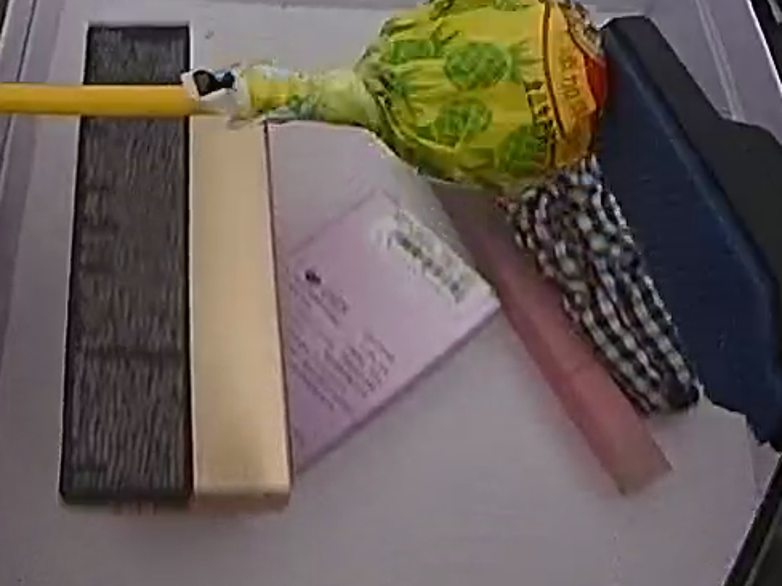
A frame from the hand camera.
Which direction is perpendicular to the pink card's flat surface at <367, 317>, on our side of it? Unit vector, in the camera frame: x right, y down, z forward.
x=0.18, y=-0.33, z=-0.93
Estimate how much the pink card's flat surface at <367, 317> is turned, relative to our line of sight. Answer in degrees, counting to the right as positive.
10
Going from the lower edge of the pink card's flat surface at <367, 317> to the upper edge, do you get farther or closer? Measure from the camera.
farther
